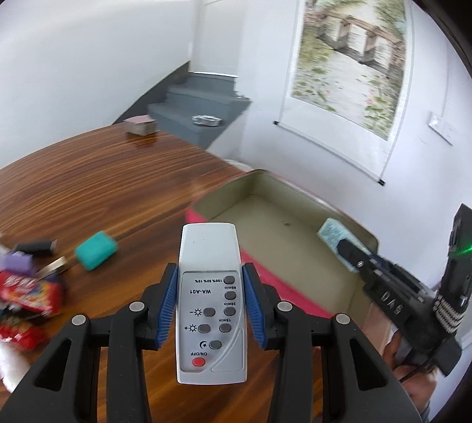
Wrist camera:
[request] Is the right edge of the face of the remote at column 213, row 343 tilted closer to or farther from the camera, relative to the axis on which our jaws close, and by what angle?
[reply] closer by 1°
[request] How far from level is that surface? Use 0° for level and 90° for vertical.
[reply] 15°
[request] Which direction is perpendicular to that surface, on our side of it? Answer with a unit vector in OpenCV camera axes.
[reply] (0.11, -0.57, -0.82)
